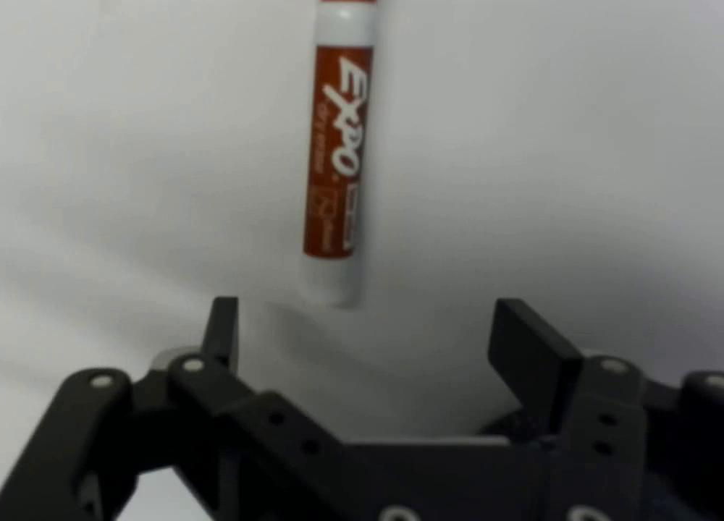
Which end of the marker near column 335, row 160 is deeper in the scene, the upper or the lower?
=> The lower end.
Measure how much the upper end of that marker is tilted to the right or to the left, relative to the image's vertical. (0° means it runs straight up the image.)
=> To the right by 3°.
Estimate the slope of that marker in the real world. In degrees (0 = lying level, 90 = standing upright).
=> 4°.
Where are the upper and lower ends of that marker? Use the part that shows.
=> column 345, row 0 and column 327, row 304
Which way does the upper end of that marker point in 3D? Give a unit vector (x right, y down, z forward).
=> (0.08, -0.93, -0.37)
